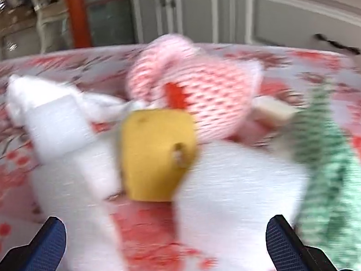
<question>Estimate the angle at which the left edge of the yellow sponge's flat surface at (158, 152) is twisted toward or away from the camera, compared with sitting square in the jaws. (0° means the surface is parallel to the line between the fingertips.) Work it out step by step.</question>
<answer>Normal (right, down, forward): [0.01, 0.01, -1.00]
Line between the fingertips: [1.00, 0.00, 0.05]
Result: 2° away</answer>
